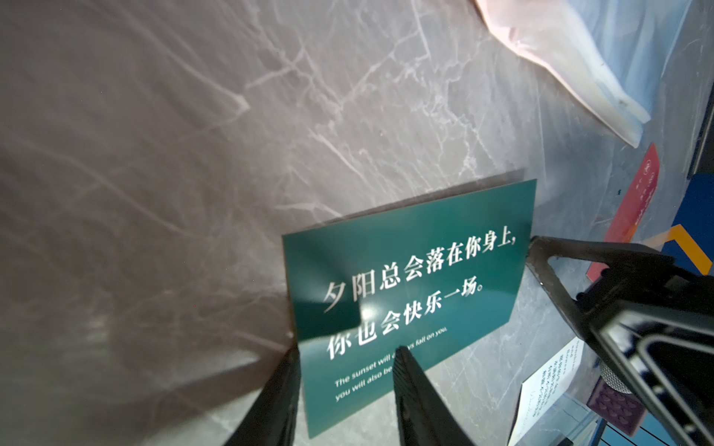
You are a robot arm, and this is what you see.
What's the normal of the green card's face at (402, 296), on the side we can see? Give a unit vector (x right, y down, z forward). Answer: (0.51, 0.27, -0.82)
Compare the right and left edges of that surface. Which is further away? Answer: right
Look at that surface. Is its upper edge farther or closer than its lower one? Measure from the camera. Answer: closer
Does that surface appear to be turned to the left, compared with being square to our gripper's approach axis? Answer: no
